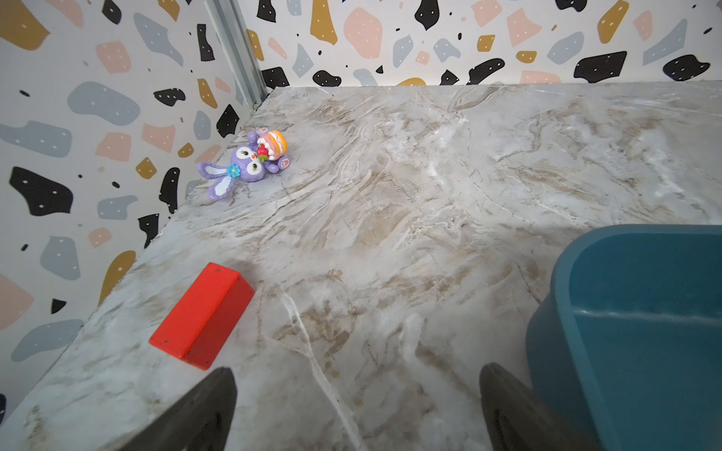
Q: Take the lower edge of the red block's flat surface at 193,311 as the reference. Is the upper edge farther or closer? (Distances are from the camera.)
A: Farther
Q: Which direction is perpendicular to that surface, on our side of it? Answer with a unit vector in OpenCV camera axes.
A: (-0.03, -0.62, -0.79)
